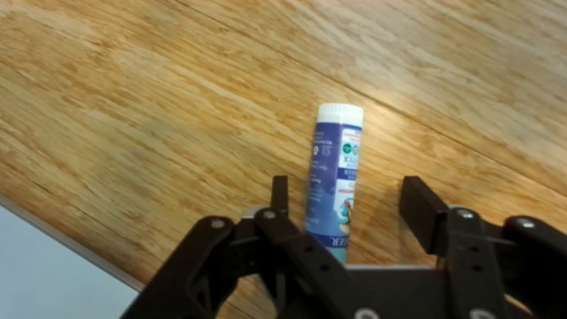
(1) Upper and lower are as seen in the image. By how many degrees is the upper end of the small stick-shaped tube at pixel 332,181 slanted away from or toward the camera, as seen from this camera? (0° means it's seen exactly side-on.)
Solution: toward by 7 degrees
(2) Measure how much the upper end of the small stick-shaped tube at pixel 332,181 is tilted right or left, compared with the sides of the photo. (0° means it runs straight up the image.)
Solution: right by 6 degrees
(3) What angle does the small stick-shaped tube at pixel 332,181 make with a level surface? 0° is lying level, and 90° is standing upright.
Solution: 3 degrees
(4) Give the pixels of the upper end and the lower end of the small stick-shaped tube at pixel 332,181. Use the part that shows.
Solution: 340,103 and 324,261
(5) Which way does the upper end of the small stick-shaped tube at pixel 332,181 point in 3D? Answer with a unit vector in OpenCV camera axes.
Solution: [0.10, -0.99, -0.06]
